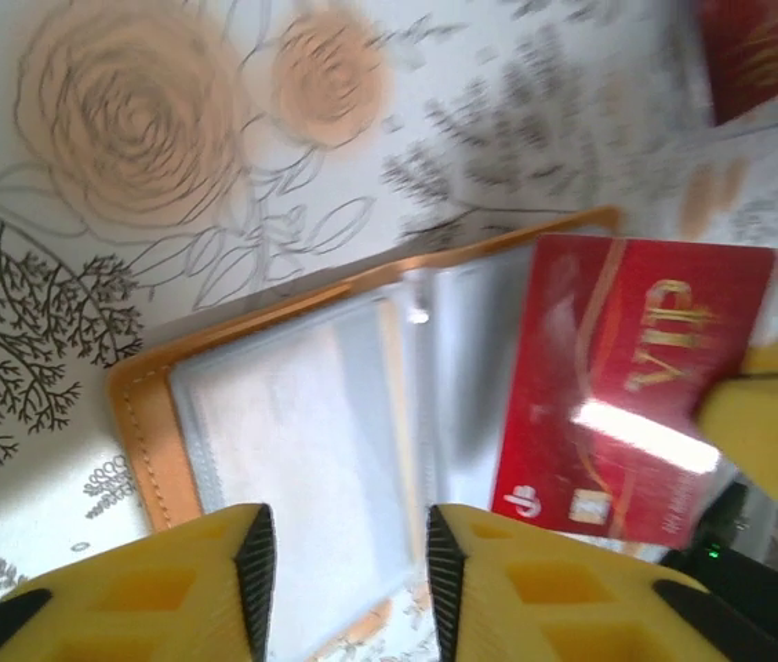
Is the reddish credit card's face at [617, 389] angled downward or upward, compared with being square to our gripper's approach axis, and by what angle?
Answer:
10 deg upward
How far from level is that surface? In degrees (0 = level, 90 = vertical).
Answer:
52 deg
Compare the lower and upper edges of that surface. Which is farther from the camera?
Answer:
The lower edge
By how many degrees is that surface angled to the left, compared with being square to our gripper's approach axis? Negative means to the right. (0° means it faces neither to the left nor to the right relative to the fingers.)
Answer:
14
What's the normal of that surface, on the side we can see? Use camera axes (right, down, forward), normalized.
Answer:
(-0.15, 0.27, -0.95)
